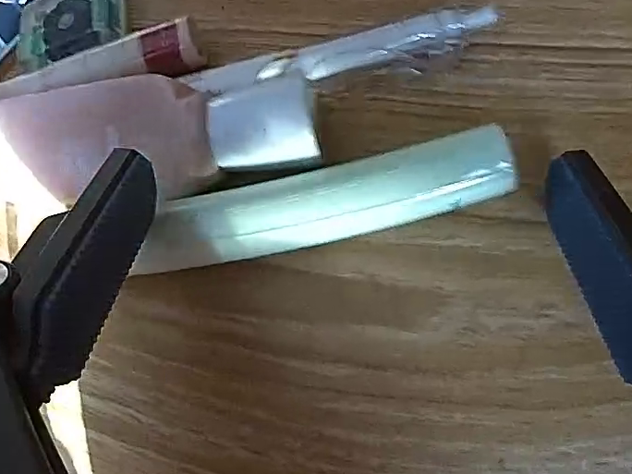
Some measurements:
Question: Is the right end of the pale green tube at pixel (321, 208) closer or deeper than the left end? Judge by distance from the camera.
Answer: closer

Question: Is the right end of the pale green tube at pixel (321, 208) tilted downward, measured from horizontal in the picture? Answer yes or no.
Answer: no

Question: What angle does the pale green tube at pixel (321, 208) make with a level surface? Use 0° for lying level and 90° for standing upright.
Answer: 1 deg

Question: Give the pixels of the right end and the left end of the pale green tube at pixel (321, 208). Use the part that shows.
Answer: (512, 153) and (126, 247)

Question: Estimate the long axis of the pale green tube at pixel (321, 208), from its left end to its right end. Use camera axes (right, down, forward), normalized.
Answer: [0.96, -0.23, -0.18]

